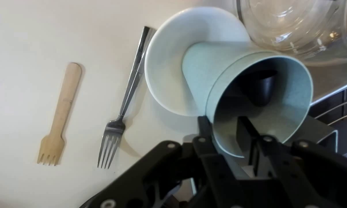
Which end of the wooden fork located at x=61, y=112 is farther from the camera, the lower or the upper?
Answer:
the lower end
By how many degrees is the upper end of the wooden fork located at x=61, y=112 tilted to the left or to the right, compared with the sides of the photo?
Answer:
15° to the right
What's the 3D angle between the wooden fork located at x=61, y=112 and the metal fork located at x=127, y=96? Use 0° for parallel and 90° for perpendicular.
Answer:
2°
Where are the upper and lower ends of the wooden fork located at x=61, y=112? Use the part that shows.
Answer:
x=75, y=63 and x=47, y=165
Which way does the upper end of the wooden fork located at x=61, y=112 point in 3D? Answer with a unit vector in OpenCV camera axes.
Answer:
x=0.41, y=-0.84, z=-0.37
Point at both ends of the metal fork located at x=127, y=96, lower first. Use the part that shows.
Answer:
x=102, y=168 and x=151, y=28
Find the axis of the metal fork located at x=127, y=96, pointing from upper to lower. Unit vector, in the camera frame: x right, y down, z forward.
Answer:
x=-0.38, y=0.85, z=0.37
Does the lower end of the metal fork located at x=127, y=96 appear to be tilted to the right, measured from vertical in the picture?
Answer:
no
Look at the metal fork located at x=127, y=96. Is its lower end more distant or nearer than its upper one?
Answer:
more distant
